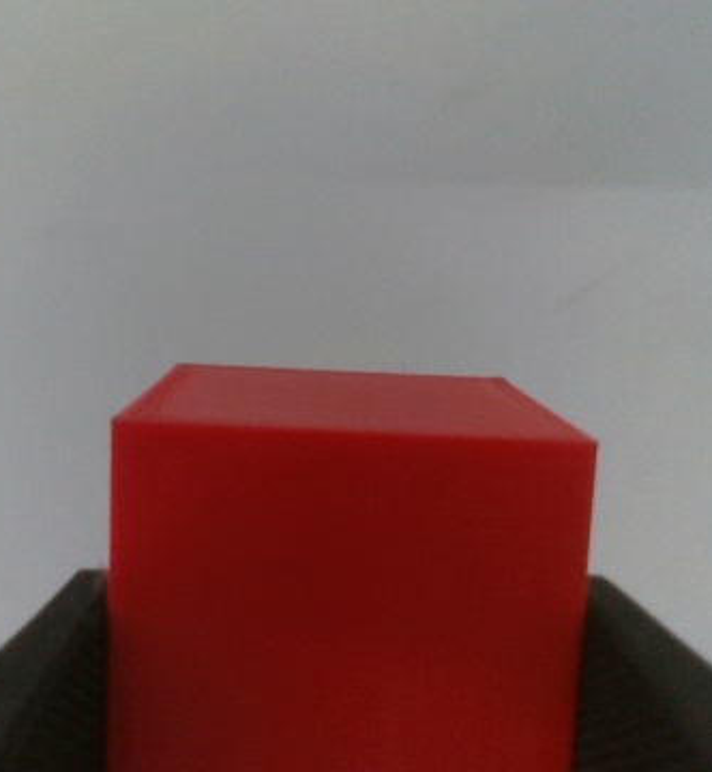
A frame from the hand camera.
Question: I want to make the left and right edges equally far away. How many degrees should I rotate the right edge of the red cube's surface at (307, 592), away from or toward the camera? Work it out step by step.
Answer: Normal (right, down, forward): [0.06, 0.12, -0.99]
Result: Turn it 1 degree toward the camera

